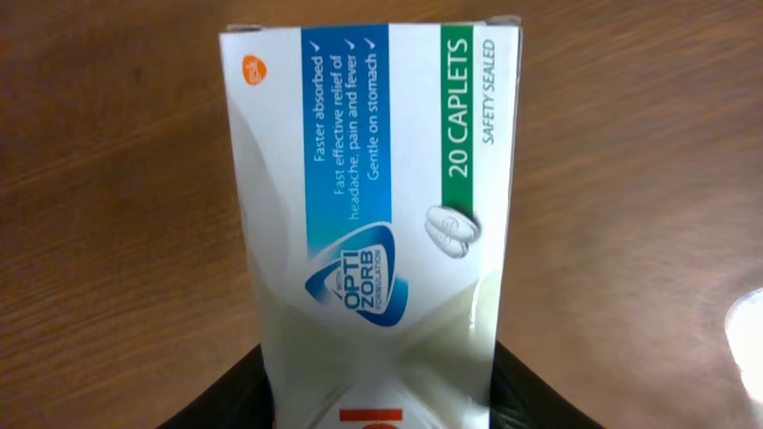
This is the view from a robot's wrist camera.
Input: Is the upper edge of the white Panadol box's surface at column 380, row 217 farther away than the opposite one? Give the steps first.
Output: Normal (right, down, forward): [-0.03, 0.16, -0.99]
Result: No.
